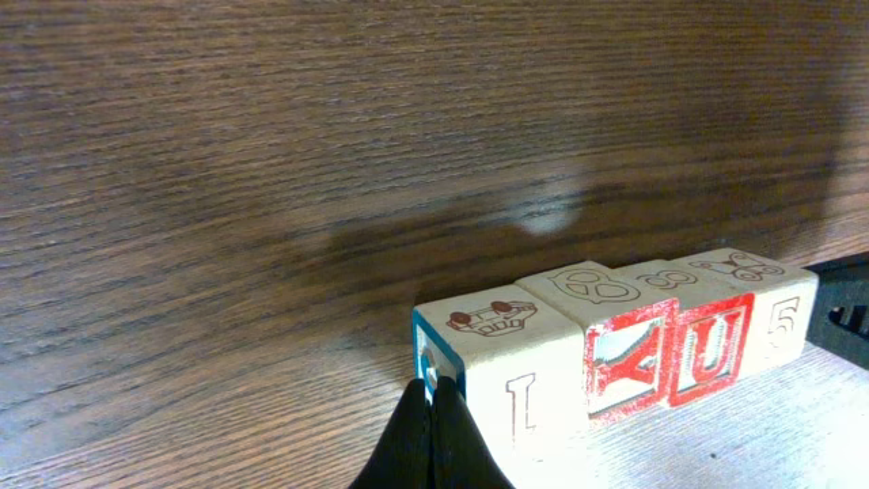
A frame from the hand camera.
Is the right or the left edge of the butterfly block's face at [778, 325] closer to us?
the left edge
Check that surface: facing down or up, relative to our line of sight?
down
